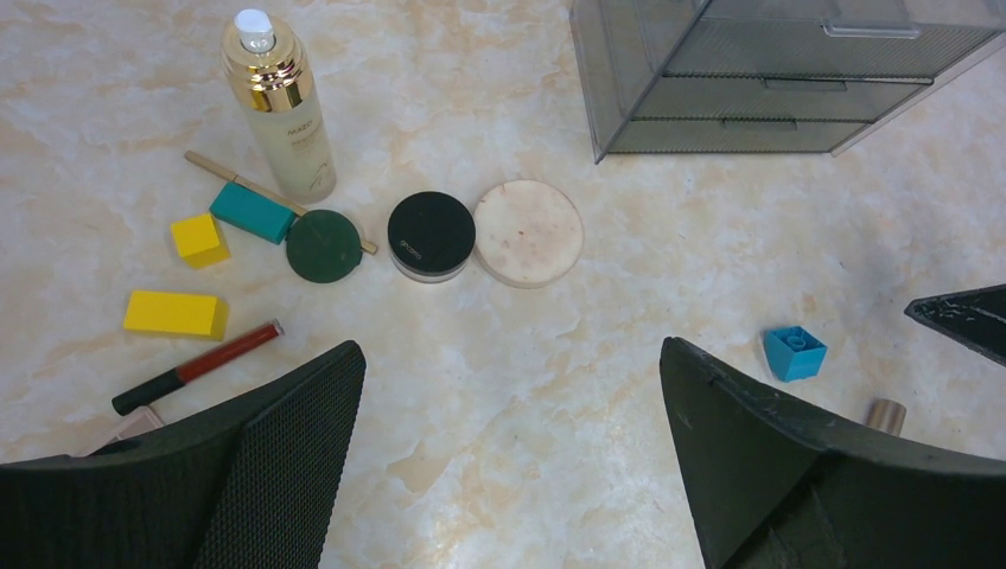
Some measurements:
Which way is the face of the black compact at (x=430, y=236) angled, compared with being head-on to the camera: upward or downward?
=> up
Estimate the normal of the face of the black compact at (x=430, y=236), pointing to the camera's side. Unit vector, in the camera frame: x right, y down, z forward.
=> [0.18, -0.27, -0.95]
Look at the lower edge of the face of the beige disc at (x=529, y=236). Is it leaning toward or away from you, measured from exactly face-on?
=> toward
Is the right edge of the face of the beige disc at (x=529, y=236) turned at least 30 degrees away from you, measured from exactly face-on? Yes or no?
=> no
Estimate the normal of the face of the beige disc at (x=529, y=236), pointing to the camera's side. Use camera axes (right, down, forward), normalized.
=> [0.19, -0.28, -0.94]
